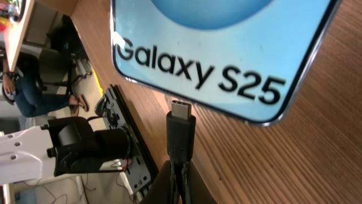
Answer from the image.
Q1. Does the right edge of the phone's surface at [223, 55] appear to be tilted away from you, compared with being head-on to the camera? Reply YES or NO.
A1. NO

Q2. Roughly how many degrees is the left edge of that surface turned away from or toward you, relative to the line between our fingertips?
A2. 25 degrees away

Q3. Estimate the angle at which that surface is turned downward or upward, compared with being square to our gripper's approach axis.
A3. 6 degrees up

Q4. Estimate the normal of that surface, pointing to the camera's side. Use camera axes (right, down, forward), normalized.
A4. x=-0.42, y=0.29, z=-0.86

